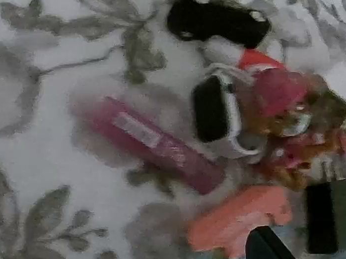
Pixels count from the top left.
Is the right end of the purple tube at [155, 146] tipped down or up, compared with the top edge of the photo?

Down.

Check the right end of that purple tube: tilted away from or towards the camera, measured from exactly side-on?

Away.

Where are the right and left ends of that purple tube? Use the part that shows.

[219, 186] and [92, 107]

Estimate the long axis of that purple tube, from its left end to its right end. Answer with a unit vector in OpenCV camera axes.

(0.83, 0.53, 0.17)

